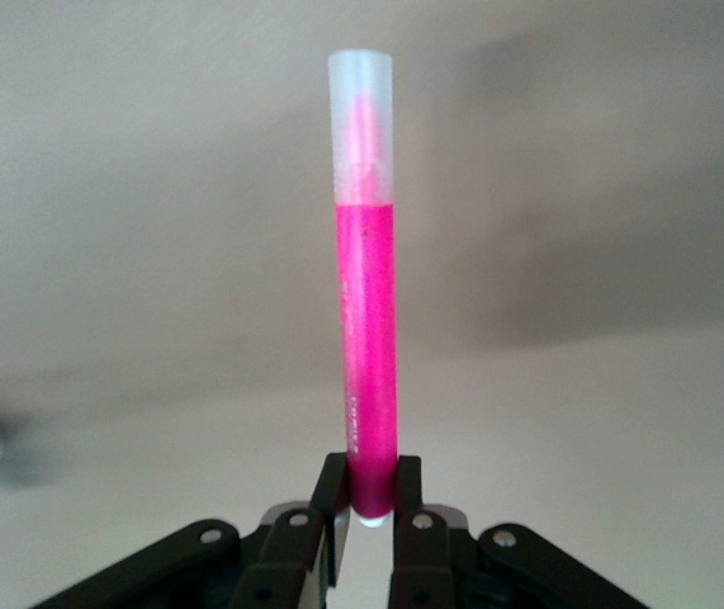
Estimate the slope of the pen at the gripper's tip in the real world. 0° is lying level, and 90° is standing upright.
15°
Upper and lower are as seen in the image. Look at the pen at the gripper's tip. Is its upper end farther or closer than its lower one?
closer
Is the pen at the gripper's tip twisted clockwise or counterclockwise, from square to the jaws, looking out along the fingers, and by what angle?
0°
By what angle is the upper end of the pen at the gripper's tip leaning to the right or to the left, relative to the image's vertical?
to the left by 2°
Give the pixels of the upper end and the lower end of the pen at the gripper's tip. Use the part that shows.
(357, 50) and (375, 525)
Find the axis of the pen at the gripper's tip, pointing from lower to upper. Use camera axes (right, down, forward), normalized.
(-0.04, -0.96, -0.27)
